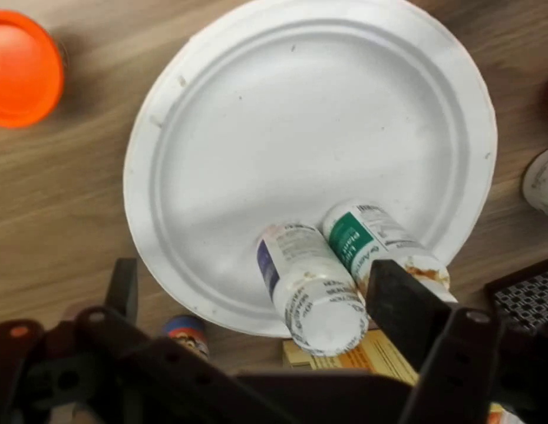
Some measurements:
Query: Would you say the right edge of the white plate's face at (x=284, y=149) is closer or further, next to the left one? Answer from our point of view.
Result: further
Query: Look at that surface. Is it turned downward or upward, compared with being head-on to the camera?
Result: downward
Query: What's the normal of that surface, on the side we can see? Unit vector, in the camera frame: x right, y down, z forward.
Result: [0.22, 0.41, -0.89]
